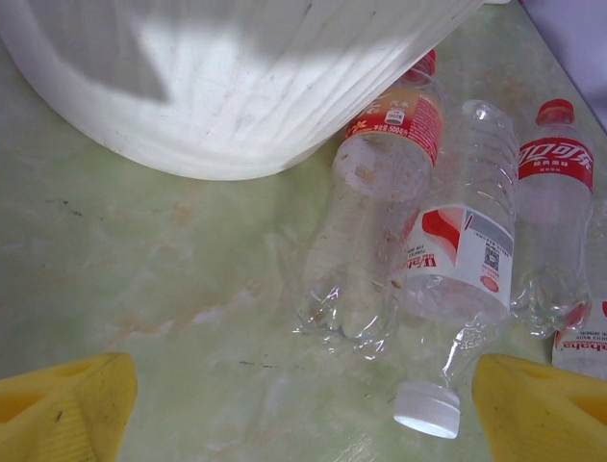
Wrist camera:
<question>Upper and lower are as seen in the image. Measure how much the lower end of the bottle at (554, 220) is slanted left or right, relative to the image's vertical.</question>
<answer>left by 2°</answer>
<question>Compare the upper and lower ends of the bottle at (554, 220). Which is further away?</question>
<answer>the upper end</answer>
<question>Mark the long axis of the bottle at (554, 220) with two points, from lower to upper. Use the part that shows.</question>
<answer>(548, 338) and (559, 99)</answer>
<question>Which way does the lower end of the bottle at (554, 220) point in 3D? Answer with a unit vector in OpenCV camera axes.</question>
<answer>(-0.31, 0.85, -0.42)</answer>
